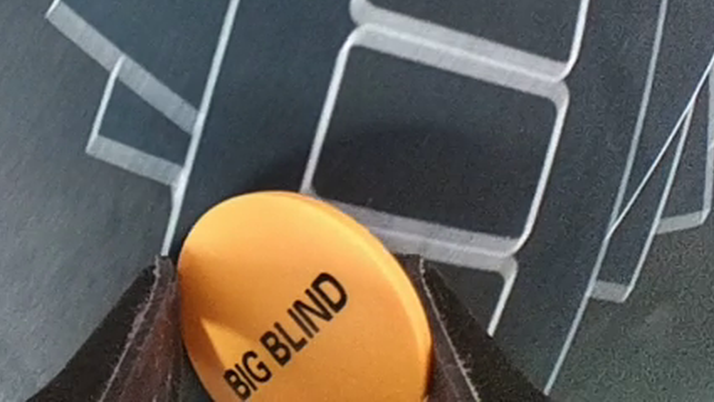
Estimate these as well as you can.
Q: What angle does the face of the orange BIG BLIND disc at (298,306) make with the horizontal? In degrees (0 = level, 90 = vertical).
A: 34°
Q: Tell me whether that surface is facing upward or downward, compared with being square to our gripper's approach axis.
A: up
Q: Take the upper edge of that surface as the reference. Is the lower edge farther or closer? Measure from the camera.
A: farther
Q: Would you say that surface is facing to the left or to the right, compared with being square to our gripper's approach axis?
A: left
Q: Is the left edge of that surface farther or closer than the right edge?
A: farther
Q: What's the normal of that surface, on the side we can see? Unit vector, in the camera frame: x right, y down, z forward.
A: (-0.41, 0.21, -0.89)
